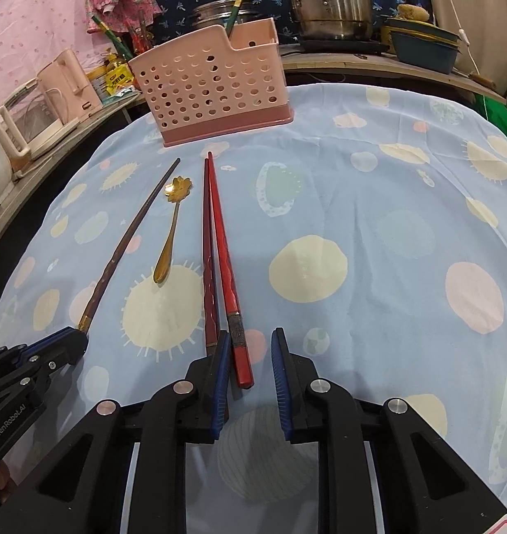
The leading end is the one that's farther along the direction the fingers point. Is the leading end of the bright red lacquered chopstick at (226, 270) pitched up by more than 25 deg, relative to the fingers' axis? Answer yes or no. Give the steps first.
Ends: upper (209, 152); lower (247, 388)
Axis, lower to upper (right, down, forward): x=-0.19, y=-0.76, z=0.62
Fingers: x=-0.01, y=-0.22, z=0.98
Result: Yes
